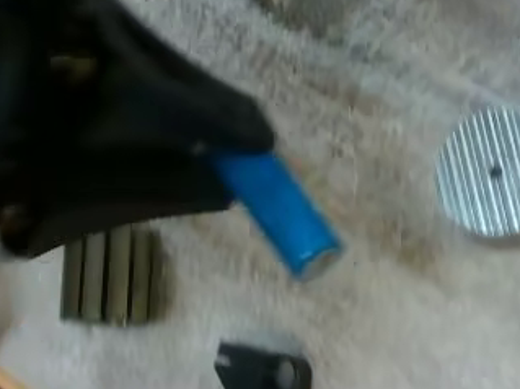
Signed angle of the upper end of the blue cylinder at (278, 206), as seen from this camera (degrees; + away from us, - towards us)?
29
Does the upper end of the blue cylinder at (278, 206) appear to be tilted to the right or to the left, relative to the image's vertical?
left
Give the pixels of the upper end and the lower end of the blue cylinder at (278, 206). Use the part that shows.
(229, 144) and (327, 267)
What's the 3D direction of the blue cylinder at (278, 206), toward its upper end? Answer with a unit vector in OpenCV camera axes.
x=-0.54, y=-0.68, z=0.50
